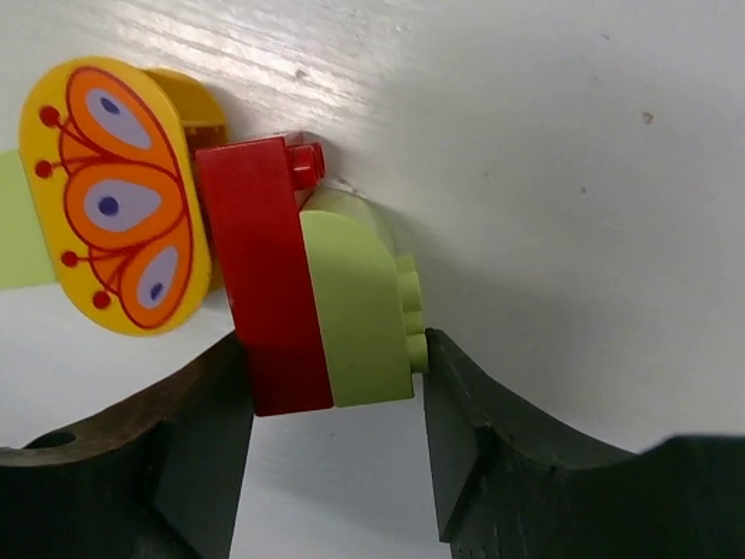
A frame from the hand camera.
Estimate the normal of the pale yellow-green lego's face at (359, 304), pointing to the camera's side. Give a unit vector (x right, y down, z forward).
(-0.02, 0.26, -0.96)
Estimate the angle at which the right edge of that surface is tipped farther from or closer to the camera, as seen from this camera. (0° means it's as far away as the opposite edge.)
closer to the camera by 3 deg
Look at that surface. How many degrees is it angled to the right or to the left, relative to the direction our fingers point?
to the left by 2 deg
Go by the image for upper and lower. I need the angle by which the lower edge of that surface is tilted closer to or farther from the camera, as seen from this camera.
farther from the camera by 18 deg
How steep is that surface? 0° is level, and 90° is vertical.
3 deg
